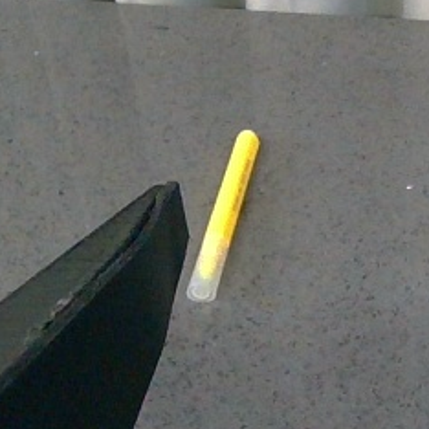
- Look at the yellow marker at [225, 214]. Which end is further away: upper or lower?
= The upper end.
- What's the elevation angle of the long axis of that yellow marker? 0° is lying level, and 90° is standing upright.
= 3 degrees.
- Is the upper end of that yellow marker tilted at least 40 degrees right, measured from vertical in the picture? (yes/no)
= No.
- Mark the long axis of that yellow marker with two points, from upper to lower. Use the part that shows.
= [251, 131] and [198, 301]
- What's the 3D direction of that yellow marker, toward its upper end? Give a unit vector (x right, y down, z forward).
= x=0.22, y=-0.72, z=0.66
